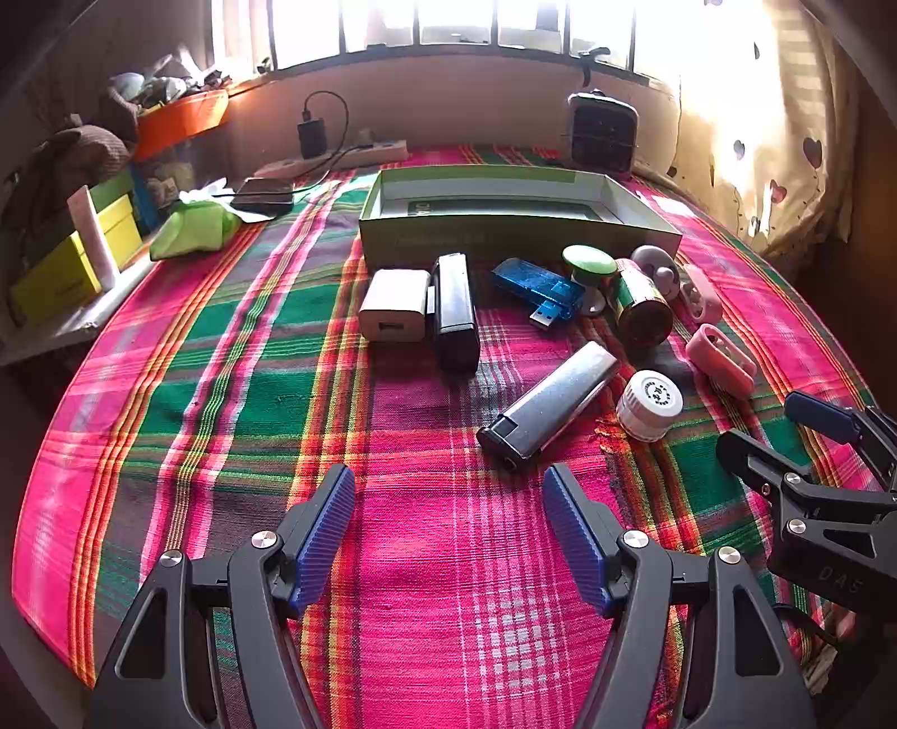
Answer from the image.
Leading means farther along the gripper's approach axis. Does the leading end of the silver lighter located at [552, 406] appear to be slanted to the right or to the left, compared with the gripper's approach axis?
To the right
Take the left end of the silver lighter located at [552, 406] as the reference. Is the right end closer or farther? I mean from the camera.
Farther
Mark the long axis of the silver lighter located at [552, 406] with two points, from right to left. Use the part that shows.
[609, 350] and [492, 459]
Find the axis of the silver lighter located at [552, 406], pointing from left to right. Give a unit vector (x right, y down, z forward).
[0.75, -0.49, 0.45]
